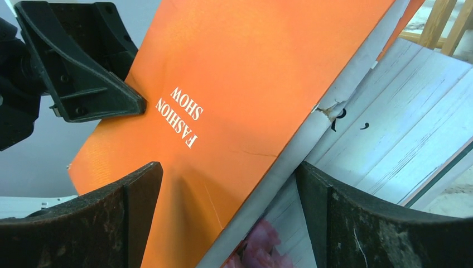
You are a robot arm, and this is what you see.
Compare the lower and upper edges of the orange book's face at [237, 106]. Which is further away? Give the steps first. Normal (right, down, forward): (-0.56, -0.18, -0.81)
Result: Upper.
